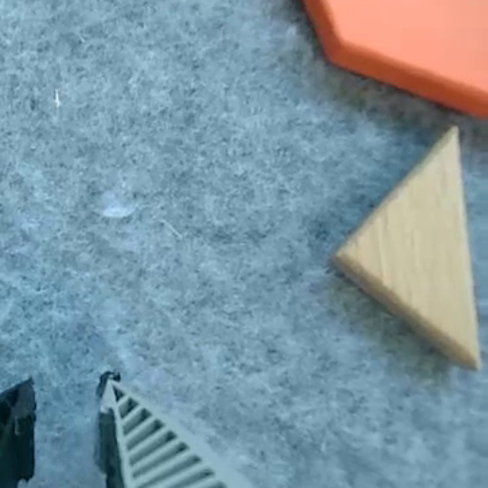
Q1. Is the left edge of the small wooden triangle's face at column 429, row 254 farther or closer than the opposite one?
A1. Closer

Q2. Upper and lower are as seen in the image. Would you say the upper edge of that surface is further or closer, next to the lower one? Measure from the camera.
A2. Further

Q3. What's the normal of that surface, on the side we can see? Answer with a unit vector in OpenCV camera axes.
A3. x=0.16, y=-0.17, z=-0.97

